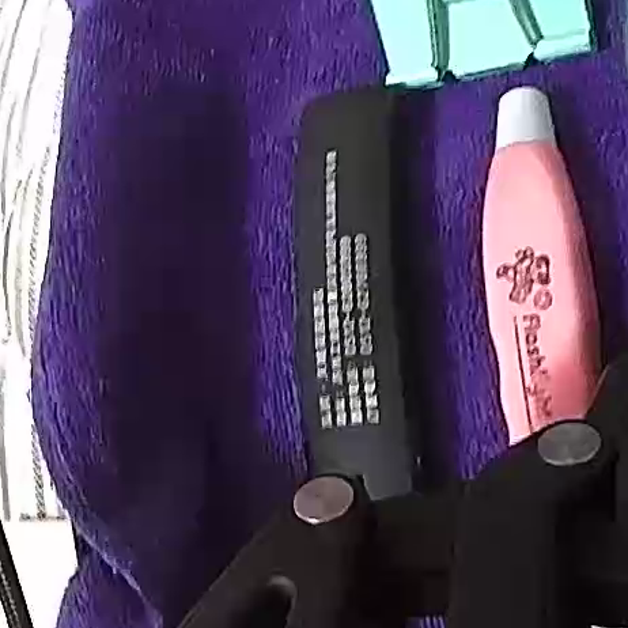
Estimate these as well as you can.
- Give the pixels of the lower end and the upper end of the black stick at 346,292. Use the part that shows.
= 365,499 and 347,84
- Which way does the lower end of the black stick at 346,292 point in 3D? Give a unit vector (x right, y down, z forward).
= x=0.00, y=0.96, z=-0.28
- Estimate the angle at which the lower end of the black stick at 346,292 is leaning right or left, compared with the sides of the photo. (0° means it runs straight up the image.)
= right by 2 deg
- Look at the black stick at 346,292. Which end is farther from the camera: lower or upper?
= upper
